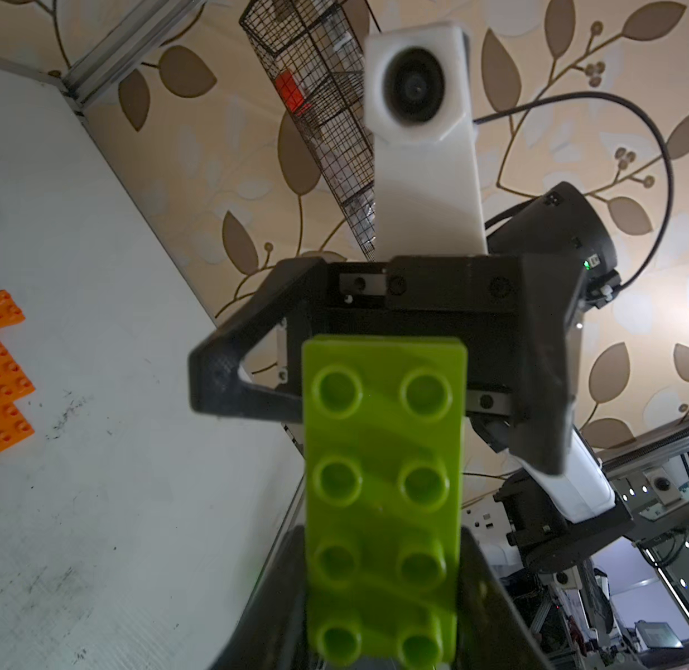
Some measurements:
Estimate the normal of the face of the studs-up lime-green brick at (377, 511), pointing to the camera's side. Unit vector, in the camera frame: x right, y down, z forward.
[-0.13, 0.12, -0.98]
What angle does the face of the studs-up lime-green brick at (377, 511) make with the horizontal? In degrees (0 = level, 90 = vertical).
80 degrees
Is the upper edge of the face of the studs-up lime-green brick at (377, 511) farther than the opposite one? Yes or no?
no
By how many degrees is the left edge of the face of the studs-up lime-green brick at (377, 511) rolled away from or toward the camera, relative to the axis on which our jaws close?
2 degrees away
